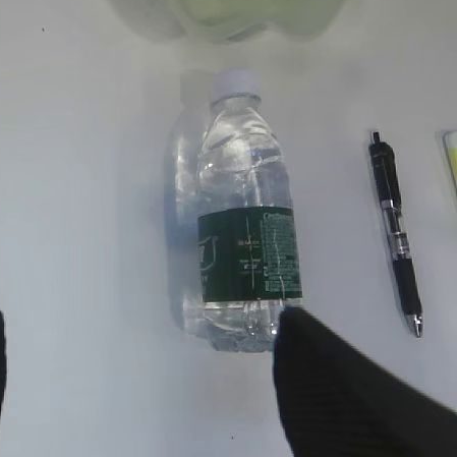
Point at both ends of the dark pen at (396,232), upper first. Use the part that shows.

(377,132) and (417,337)

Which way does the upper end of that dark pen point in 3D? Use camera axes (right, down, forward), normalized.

(-0.13, -0.98, 0.12)

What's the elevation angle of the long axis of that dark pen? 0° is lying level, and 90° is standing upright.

0°

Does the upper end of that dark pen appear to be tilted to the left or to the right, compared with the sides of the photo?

left

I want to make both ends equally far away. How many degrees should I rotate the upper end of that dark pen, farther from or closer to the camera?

turn it closer to the camera by 4°

